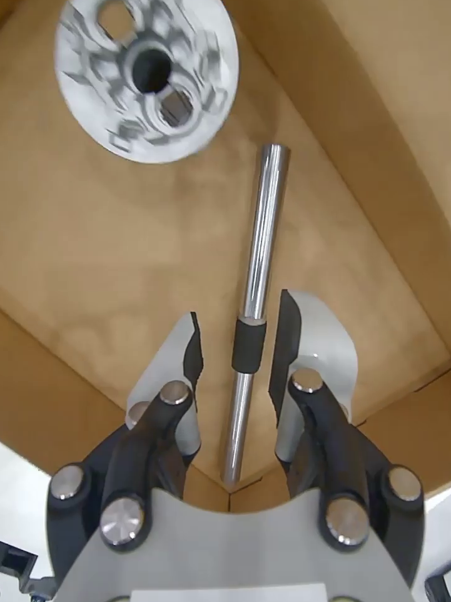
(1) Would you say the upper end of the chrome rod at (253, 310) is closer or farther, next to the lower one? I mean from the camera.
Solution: closer
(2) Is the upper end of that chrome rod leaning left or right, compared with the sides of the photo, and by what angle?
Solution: right by 8°
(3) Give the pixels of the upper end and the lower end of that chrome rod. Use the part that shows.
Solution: (277, 143) and (228, 488)
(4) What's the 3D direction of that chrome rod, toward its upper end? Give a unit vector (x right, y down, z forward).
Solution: (0.10, -0.92, -0.38)
